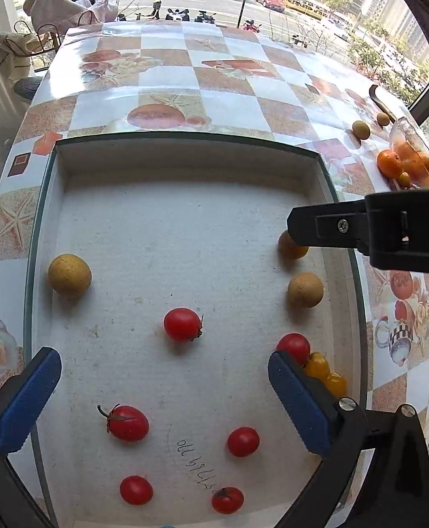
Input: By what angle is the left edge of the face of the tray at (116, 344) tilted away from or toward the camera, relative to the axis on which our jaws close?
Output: 1° toward the camera
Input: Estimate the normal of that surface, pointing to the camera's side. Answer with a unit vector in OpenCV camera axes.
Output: x=0.22, y=-0.30, z=-0.93
